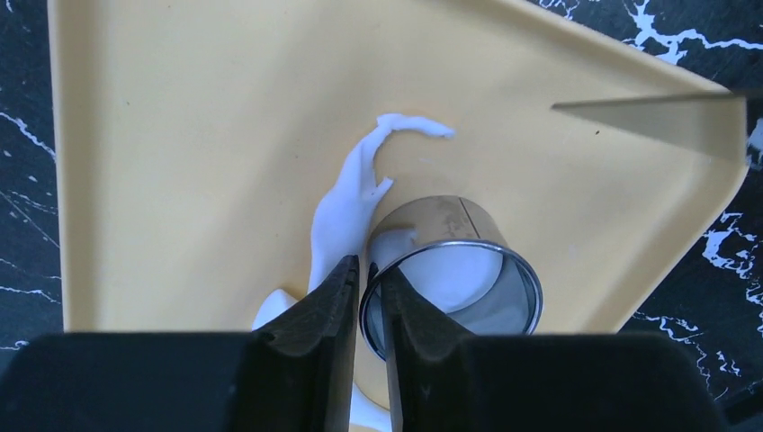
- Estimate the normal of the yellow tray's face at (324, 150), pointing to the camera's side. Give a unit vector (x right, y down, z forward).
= [0.04, 0.47, -0.88]
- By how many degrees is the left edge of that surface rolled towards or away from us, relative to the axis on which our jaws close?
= Towards us by 1 degree
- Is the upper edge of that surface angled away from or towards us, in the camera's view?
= Towards us
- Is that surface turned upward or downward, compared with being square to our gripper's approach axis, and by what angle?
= Upward by 22 degrees
